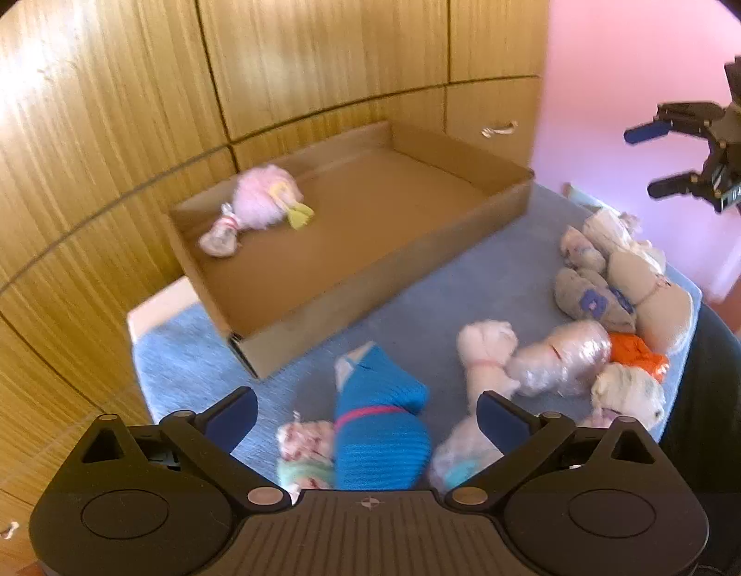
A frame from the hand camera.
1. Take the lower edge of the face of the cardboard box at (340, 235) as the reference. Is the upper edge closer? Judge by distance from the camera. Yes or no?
no
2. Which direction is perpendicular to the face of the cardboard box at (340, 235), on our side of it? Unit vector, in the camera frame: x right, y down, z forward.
(-0.06, -0.67, -0.74)
